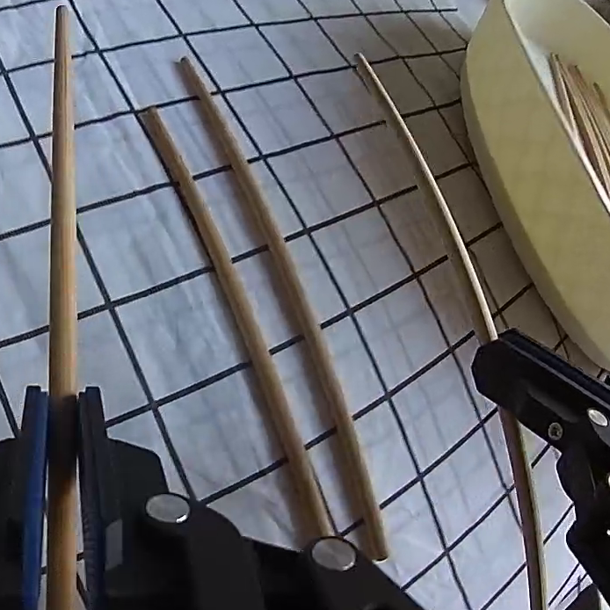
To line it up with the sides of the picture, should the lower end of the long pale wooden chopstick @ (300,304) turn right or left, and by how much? Turn it 21 deg left
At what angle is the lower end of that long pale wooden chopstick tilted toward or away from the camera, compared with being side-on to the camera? 10 deg toward
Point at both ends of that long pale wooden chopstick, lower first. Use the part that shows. (380,561) and (183,59)
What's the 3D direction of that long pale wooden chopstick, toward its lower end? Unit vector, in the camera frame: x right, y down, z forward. [0.38, 0.91, -0.14]
